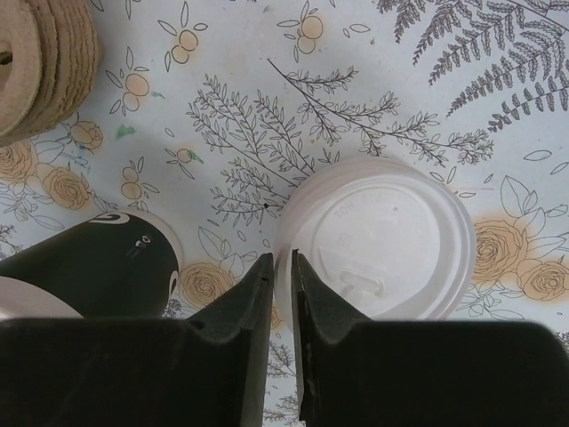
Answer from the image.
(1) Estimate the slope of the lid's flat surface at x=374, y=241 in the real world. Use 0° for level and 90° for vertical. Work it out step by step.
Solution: Normal (right, down, forward): (0.07, 0.37, -0.93)
Up: (-0.11, 0.39, -0.91)
Result: 11°
